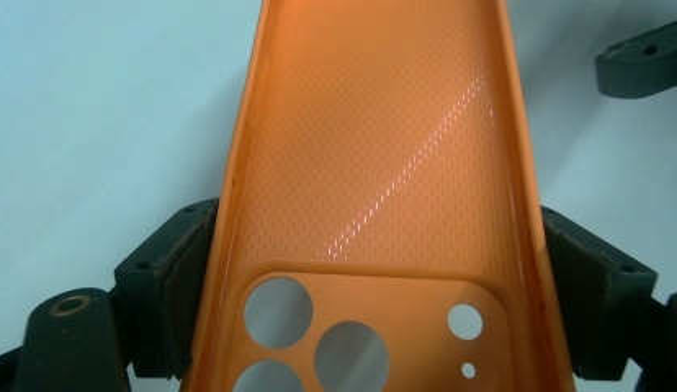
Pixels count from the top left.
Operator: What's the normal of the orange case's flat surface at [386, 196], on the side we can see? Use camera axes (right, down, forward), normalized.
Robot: [-0.06, -0.39, -0.92]
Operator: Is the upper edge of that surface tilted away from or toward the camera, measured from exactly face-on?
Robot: Away.
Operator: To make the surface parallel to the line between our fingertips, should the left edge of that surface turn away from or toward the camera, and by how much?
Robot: Turn it toward the camera by 4°.
